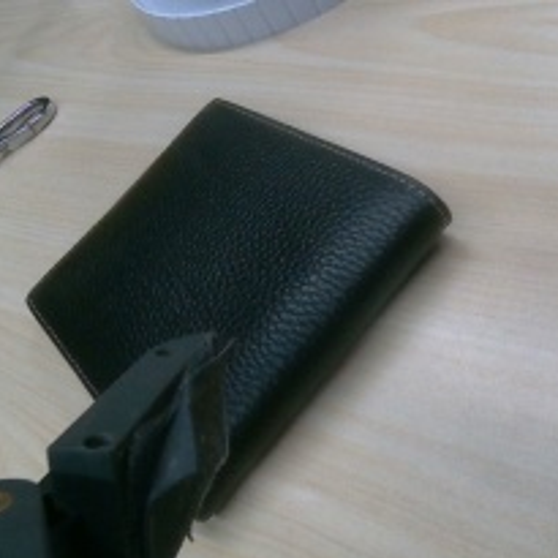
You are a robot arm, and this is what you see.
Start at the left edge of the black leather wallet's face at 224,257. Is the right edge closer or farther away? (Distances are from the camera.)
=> closer
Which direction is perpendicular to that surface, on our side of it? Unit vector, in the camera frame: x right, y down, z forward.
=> (-0.48, -0.50, -0.72)
